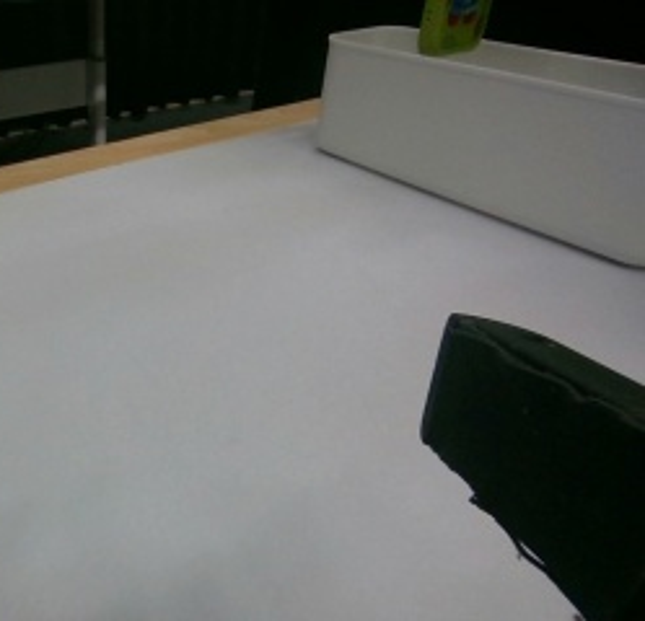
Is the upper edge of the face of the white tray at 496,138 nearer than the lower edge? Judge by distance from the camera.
yes
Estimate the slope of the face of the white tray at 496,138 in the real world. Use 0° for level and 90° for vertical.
88 degrees
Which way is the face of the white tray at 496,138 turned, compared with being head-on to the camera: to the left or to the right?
to the left
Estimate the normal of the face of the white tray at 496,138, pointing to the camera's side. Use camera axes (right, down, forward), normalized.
[-0.63, 0.36, -0.69]
